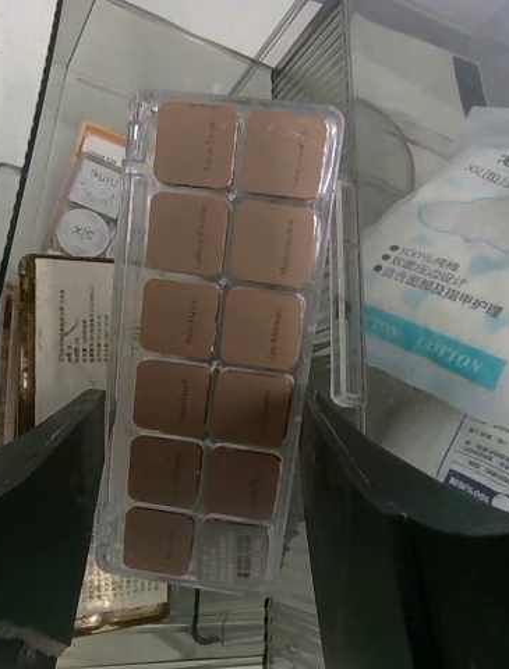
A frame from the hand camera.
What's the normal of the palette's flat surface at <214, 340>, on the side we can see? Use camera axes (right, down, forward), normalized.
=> (0.00, 0.16, -0.99)
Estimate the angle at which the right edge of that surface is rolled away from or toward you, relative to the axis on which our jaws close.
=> toward me by 3 degrees
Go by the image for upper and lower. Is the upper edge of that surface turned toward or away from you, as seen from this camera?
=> toward me
